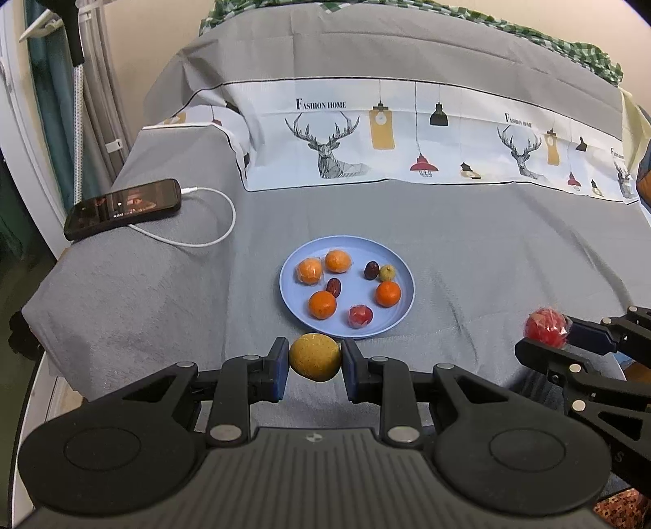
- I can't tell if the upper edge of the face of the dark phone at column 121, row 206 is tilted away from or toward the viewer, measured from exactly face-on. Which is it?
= Away
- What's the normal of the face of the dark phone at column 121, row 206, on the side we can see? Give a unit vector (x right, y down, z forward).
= x=0.16, y=-0.69, z=-0.71
